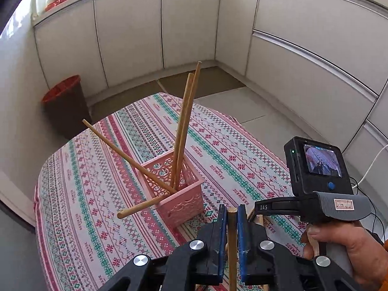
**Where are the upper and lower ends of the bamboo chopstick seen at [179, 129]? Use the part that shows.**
[191, 73] and [171, 187]

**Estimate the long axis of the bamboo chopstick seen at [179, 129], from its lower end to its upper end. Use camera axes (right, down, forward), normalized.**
[0.17, -0.97, -0.19]

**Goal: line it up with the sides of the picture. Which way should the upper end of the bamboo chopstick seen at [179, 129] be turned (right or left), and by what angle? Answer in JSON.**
{"turn": "left", "degrees": 10}

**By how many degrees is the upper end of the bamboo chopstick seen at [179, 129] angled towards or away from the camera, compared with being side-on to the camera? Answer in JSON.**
{"direction": "towards", "degrees": 8}

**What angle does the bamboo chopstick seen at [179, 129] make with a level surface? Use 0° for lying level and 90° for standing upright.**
52°.

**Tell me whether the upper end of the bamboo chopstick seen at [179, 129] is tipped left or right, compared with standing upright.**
Right.

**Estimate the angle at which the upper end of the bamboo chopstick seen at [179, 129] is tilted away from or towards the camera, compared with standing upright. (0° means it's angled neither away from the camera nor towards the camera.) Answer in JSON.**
{"direction": "away", "degrees": 34}

